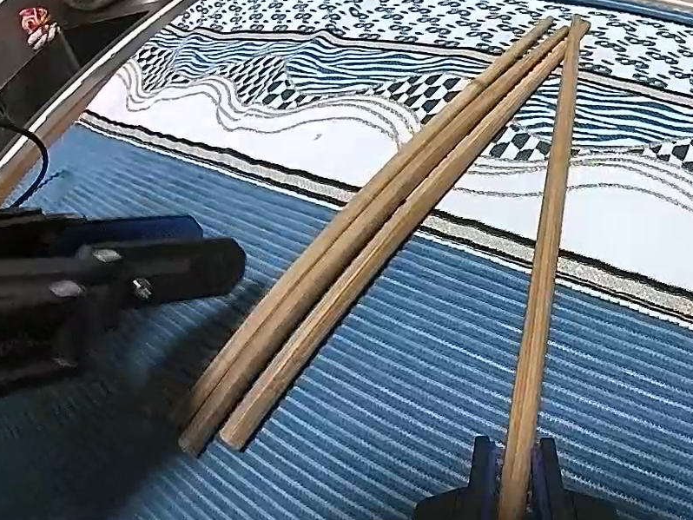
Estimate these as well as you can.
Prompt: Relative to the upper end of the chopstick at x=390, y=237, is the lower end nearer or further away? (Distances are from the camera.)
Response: Nearer

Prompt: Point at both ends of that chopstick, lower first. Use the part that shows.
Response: x=228, y=446 and x=570, y=44

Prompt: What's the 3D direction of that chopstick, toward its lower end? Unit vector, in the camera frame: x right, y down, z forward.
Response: [-0.62, 0.72, -0.32]

